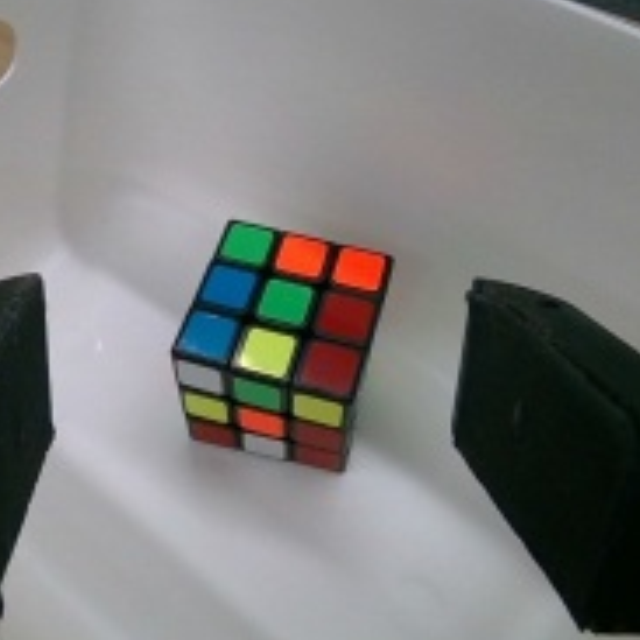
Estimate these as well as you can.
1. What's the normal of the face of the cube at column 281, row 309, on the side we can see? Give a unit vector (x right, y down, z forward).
x=0.08, y=-0.53, z=-0.84
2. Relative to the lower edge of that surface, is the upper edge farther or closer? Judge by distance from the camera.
farther
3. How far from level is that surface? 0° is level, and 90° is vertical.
0 deg
